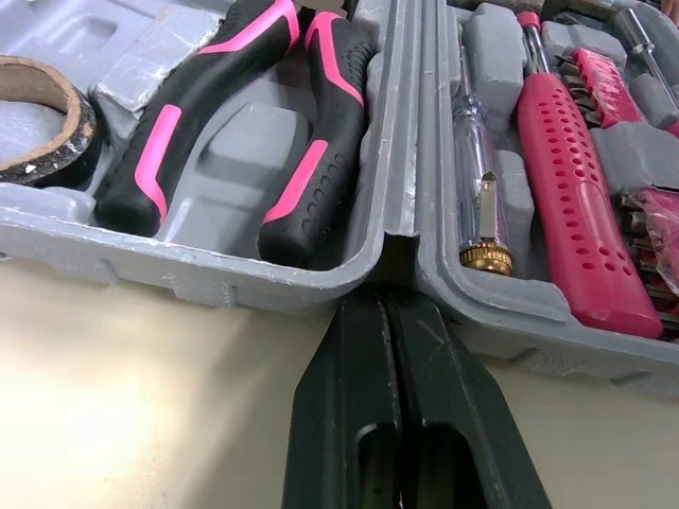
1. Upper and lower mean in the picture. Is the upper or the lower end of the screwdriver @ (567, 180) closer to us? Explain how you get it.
Ends: upper (522, 13); lower (610, 343)
Axis, lower to upper (right, down, forward): x=0.14, y=-0.80, z=0.58
Result: Lower.
